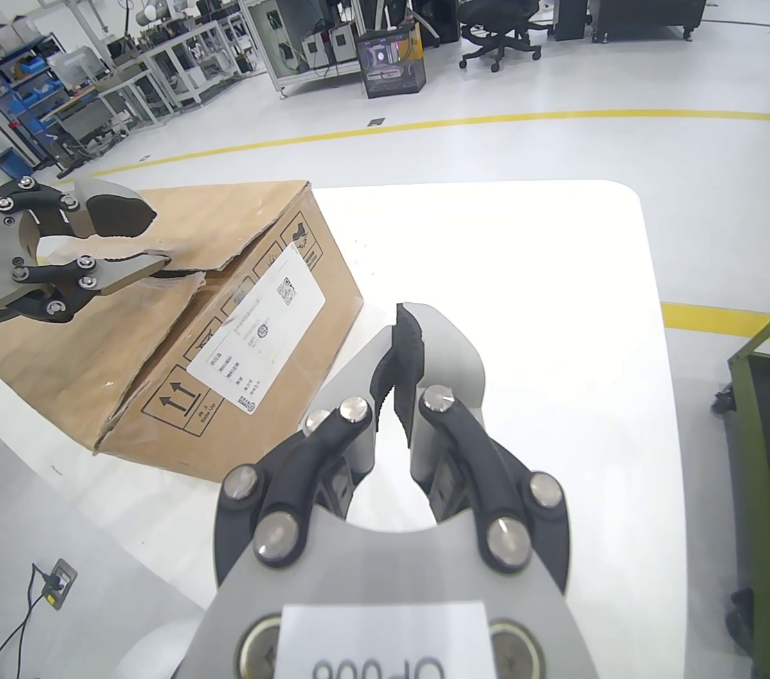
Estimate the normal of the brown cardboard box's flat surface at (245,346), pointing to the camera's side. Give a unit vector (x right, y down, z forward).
[0.87, 0.18, -0.45]
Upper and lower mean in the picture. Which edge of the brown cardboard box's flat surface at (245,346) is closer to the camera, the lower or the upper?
The upper edge
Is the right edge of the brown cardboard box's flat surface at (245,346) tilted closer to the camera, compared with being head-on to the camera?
No
